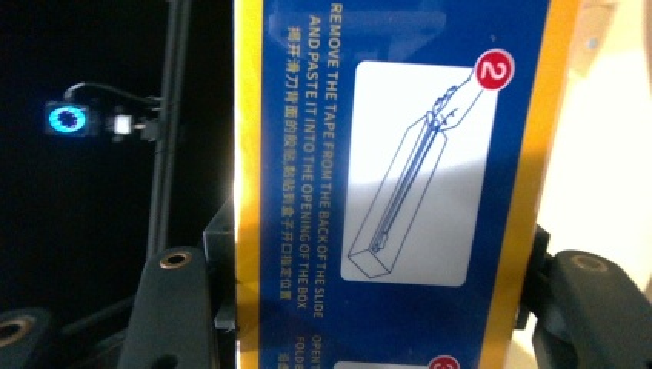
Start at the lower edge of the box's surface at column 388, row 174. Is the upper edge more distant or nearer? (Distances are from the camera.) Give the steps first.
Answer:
Normal (right, down, forward): (-0.01, 0.23, -0.97)
Result: nearer
